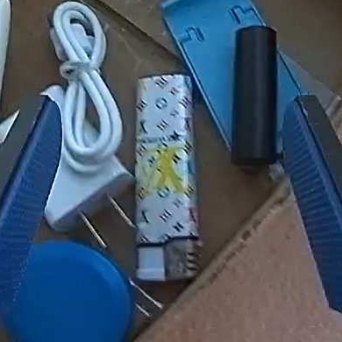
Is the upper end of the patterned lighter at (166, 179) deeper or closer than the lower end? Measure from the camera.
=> deeper
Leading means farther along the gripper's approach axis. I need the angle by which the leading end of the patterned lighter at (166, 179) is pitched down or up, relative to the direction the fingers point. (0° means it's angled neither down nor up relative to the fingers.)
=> up by 43°
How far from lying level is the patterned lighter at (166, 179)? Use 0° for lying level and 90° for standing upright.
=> 1°
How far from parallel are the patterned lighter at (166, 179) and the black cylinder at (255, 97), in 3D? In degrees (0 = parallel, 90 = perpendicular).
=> 8°
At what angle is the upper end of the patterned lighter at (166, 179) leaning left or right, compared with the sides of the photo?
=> left by 1°
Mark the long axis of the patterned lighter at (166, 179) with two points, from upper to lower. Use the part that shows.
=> (164, 74) and (168, 282)
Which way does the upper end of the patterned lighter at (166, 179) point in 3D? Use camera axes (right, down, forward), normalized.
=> (-0.02, -0.98, 0.18)
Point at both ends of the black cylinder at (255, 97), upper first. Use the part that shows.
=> (256, 24) and (252, 170)
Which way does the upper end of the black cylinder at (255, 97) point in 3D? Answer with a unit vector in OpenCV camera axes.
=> (0.07, -0.99, 0.07)
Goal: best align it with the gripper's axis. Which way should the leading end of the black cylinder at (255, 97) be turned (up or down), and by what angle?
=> turn it down by 49°
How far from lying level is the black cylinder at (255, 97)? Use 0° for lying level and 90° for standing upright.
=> 6°
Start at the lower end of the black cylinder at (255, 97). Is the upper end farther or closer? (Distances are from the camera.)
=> farther
